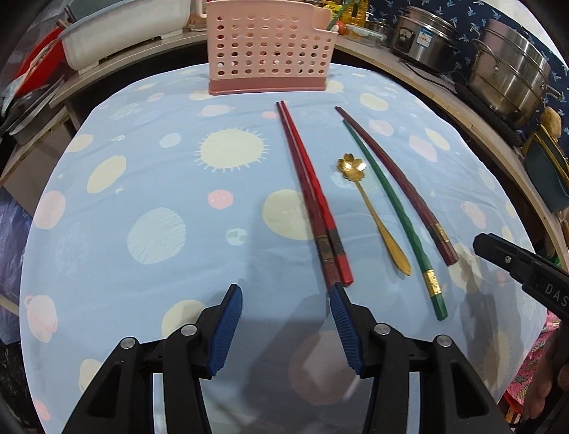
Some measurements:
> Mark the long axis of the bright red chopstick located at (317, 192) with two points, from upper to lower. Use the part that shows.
(280, 101) and (349, 285)
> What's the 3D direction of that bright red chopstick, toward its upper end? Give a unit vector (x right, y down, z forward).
(-0.18, -0.81, 0.56)
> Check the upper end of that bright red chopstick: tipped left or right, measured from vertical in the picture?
left
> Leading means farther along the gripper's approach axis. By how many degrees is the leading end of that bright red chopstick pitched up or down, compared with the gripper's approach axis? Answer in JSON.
{"direction": "up", "degrees": 43}
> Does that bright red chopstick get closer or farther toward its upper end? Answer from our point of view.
farther
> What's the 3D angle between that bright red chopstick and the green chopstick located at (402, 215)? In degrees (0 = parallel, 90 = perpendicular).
1 degree
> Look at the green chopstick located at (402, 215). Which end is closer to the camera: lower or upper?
lower
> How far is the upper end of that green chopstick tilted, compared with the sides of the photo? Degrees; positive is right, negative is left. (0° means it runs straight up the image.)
-27
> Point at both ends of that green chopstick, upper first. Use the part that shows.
(343, 120) and (443, 319)
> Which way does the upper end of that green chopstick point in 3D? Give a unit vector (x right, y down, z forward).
(-0.17, -0.81, 0.56)
